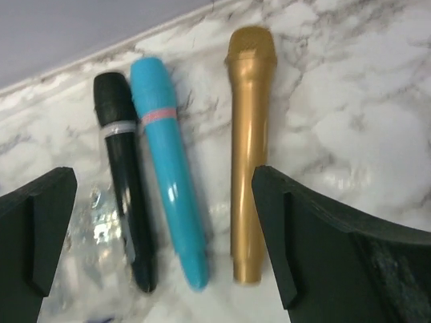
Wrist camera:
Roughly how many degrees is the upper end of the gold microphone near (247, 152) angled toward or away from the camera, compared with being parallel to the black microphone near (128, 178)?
4° toward.
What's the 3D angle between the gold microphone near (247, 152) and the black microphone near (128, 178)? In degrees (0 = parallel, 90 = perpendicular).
15°.
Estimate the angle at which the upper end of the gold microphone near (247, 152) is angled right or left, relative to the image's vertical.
2° right.
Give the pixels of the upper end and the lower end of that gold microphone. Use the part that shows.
(251, 26) and (242, 283)
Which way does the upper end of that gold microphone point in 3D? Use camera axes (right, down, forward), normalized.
[0.05, -1.00, -0.02]
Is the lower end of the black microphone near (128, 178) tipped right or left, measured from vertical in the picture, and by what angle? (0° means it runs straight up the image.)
9° right.
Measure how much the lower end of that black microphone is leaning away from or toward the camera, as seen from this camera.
4° toward.
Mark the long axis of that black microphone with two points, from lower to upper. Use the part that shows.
(147, 293) and (110, 71)
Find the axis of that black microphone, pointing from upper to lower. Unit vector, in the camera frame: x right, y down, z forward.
[0.20, 0.98, -0.07]
